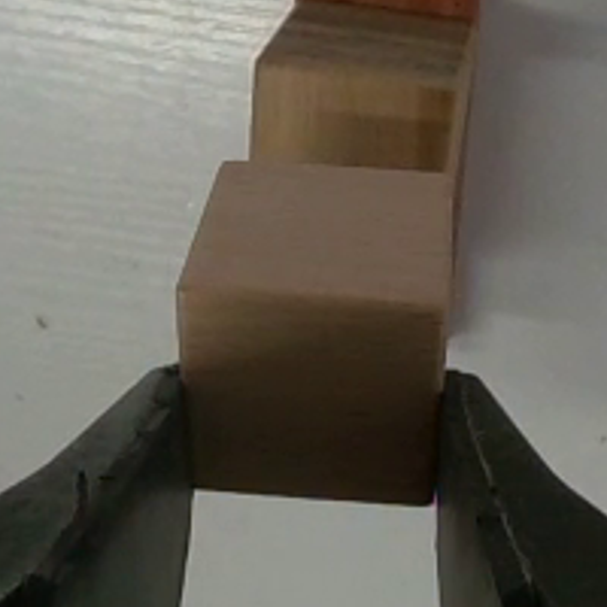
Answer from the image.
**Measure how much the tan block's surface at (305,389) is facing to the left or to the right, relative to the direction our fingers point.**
Left by 5°

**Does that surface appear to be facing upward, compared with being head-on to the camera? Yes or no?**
No

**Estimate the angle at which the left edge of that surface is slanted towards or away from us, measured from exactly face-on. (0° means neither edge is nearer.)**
Away by 9°

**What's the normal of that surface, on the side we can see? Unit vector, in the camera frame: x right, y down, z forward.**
(-0.13, 0.46, -0.88)

